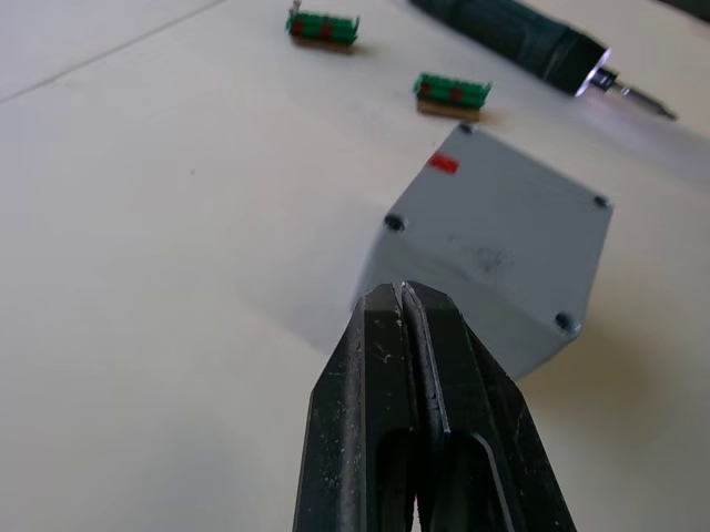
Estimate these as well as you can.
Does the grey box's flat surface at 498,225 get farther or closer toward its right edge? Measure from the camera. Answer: farther
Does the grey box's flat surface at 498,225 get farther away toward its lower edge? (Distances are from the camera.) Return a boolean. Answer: false
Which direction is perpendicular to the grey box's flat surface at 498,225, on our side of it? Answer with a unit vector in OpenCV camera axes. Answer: (0.19, -0.58, -0.79)
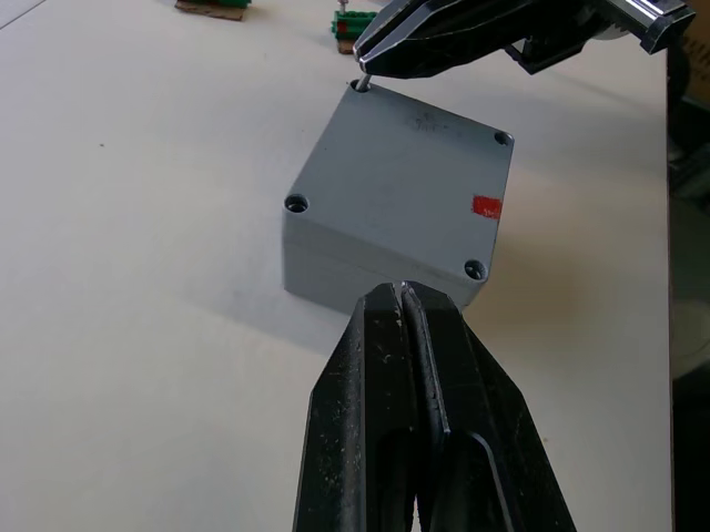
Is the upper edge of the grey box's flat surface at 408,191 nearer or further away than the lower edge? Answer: further away
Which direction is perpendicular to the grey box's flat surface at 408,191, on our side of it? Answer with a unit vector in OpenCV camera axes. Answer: (0.18, -0.46, -0.87)
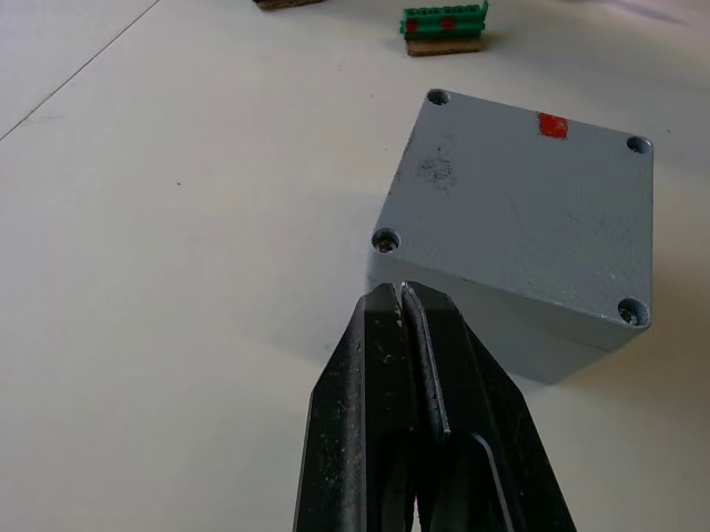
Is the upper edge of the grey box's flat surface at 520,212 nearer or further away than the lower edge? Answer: further away
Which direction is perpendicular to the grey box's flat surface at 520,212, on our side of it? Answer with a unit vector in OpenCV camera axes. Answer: (0.00, -0.50, -0.87)
